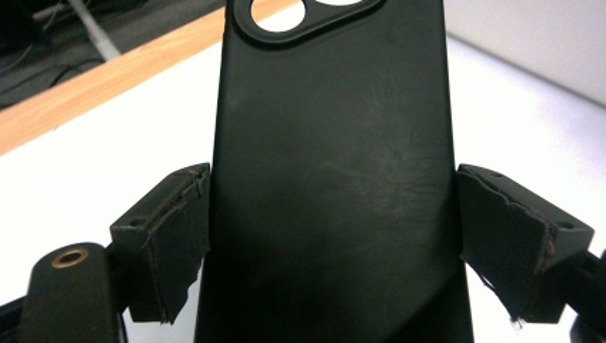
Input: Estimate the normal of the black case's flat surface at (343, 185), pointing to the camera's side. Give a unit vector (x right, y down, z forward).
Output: (0.02, -0.15, -0.99)
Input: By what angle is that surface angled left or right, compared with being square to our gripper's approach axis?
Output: right by 1 degree
